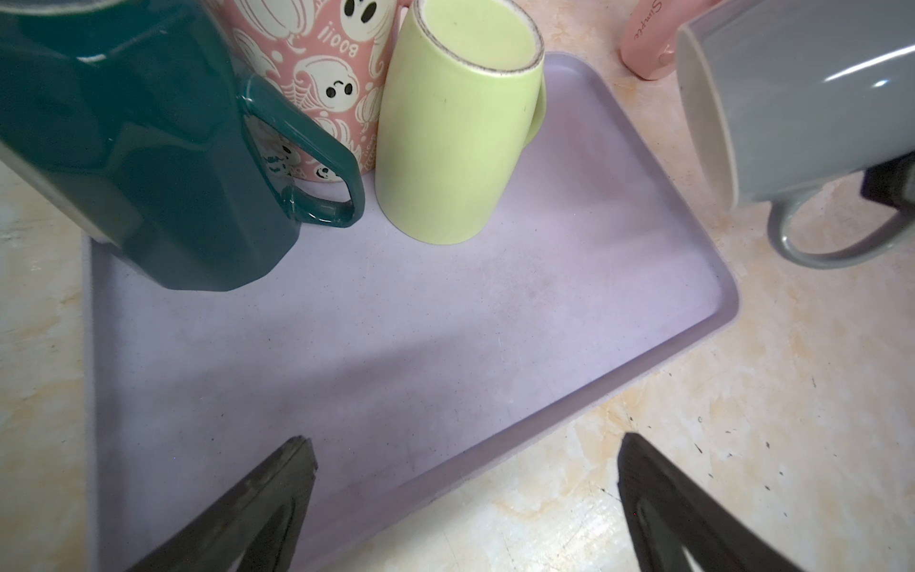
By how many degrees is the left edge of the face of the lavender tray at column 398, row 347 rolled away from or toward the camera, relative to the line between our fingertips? Toward by 16 degrees
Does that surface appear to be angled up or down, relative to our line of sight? Up
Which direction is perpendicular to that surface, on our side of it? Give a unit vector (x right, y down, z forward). (0.26, -0.37, -0.89)
